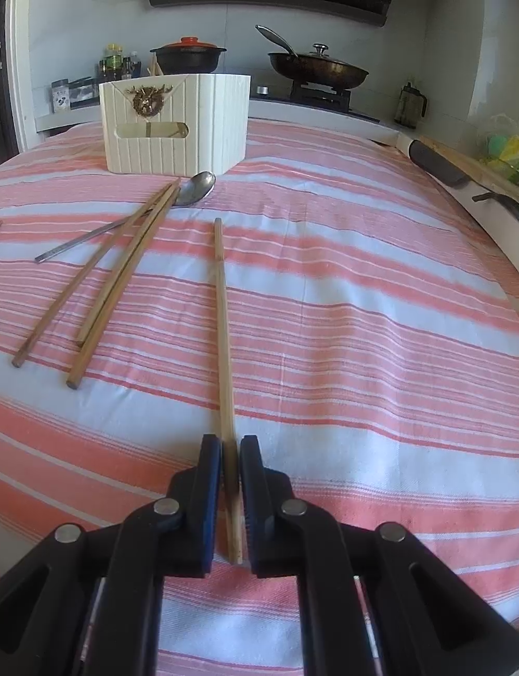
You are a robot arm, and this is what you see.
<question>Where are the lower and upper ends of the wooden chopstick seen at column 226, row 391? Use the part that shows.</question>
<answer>column 237, row 563 and column 217, row 218</answer>
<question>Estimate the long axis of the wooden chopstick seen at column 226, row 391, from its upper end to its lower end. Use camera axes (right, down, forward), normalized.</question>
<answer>[0.11, 0.72, -0.68]</answer>
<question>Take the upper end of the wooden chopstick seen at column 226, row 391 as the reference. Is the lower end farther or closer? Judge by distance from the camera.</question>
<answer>closer</answer>
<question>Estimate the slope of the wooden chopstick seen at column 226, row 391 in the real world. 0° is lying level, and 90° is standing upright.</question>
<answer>2 degrees</answer>
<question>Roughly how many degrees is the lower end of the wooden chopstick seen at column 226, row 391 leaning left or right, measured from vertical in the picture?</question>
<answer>3 degrees right</answer>
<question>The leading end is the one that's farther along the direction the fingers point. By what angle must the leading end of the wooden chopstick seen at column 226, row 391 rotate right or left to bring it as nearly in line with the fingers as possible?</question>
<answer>turn it 3 degrees right</answer>
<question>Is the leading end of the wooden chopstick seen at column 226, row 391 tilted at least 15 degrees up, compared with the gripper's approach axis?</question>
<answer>yep</answer>
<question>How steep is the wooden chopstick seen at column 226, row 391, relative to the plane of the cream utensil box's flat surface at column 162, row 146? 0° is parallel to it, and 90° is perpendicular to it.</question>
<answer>67 degrees</answer>
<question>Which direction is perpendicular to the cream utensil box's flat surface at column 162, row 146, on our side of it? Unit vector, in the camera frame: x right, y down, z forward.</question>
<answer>[-0.28, 0.69, -0.67]</answer>
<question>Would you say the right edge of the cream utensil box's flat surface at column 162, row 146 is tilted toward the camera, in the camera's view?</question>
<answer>yep</answer>
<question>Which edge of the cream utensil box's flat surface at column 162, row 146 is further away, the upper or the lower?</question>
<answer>the lower edge</answer>
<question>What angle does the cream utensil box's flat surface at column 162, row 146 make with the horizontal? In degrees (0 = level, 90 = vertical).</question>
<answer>90 degrees</answer>
